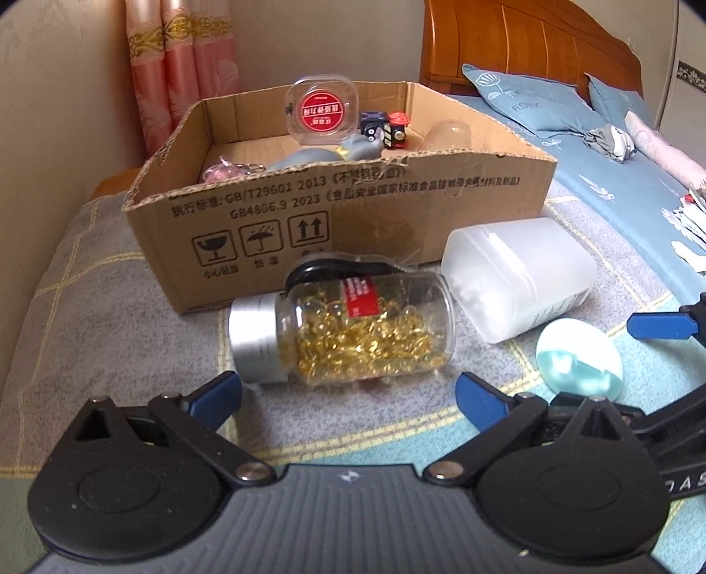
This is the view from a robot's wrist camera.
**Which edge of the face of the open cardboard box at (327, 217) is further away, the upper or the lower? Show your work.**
Normal (right, down, forward): (0.28, 0.69, -0.67)
Result: The lower edge

